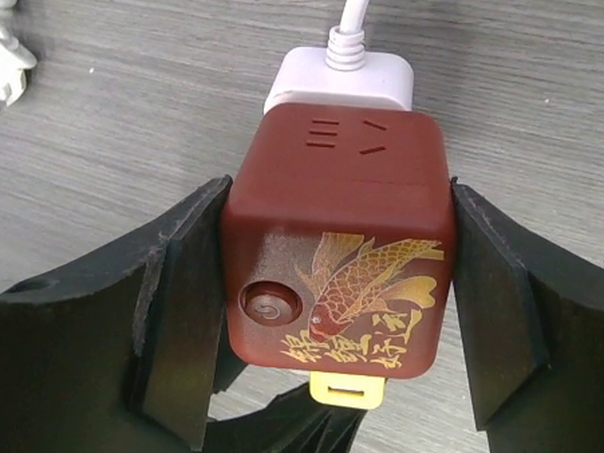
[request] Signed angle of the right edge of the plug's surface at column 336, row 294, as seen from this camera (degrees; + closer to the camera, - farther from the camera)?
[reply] 7
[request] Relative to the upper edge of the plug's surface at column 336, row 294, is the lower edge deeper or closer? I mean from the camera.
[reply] Deeper
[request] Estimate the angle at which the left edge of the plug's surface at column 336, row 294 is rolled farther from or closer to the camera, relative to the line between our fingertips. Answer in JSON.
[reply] {"direction": "farther", "degrees": 4}
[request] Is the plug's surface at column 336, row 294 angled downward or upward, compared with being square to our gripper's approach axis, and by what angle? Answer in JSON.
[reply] {"direction": "up", "degrees": 24}
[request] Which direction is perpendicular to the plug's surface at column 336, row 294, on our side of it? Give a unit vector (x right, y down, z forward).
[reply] x=-0.15, y=0.58, z=-0.80
